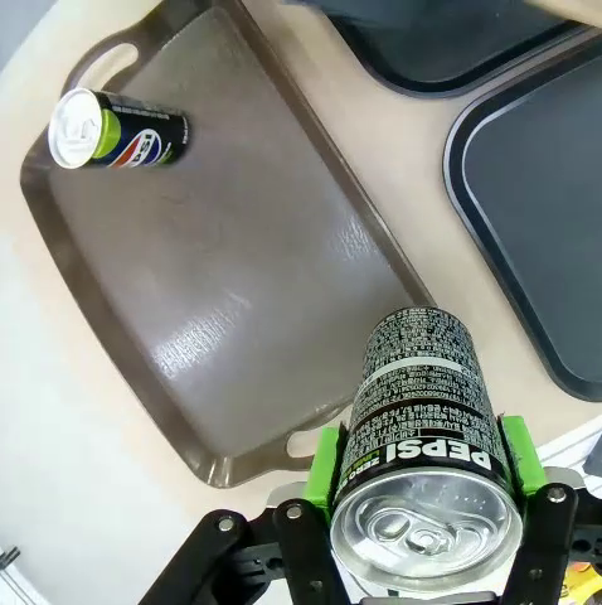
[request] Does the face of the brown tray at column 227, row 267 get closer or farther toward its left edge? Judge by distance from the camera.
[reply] Farther.
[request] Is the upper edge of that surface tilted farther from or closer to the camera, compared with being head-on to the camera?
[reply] Closer to the camera.
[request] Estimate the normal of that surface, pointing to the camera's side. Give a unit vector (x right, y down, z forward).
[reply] [-0.29, 0.27, -0.92]
